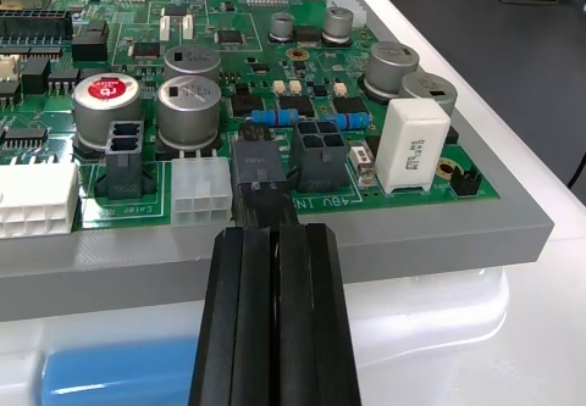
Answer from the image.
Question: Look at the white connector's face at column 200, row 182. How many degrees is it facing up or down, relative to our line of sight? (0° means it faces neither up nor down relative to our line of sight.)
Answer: 45 degrees up

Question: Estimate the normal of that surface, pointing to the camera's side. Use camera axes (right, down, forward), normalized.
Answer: [0.08, -0.67, -0.74]

